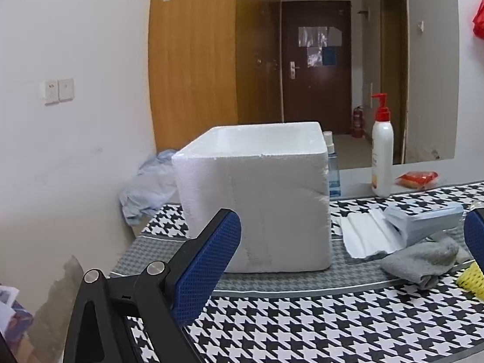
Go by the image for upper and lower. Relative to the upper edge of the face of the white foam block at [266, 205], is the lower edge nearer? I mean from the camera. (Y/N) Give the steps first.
Normal (right, down, forward): x=-0.20, y=0.39, z=-0.90
Result: N
